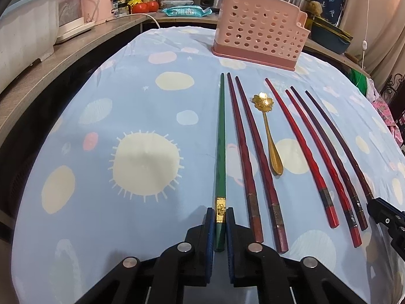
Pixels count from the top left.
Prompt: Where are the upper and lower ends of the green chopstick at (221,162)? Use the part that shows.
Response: (222,73) and (219,251)

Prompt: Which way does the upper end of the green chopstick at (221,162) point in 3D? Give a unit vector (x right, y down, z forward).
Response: x=0.07, y=-0.77, z=0.63

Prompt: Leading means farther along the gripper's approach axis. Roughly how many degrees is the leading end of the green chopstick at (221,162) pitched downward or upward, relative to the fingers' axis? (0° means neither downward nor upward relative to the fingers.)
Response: 40 deg upward

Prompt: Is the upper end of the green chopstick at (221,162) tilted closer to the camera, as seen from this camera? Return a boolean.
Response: false

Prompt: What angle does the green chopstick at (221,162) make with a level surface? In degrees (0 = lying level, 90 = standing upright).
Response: 1 deg

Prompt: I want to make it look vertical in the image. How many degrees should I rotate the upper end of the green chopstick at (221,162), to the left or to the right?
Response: turn it 1 deg to the left

